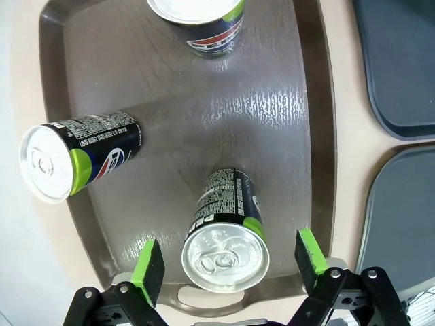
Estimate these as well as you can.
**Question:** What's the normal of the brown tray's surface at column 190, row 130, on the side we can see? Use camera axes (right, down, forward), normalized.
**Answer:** x=-0.06, y=0.26, z=-0.96

